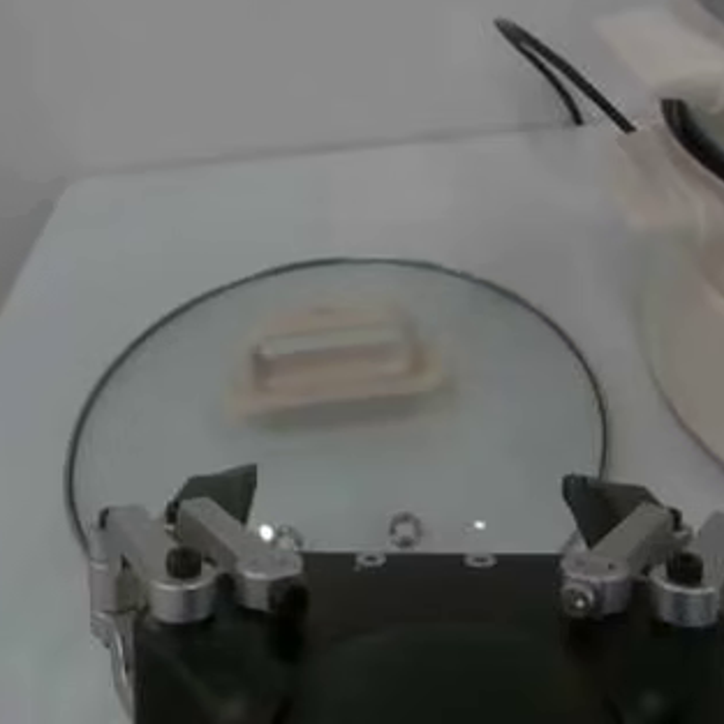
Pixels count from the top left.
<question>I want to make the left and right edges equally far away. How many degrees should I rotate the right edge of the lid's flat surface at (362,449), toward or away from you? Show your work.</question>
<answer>Normal (right, down, forward): (-0.08, -0.73, -0.68)
Result: turn it away from me by 6 deg</answer>
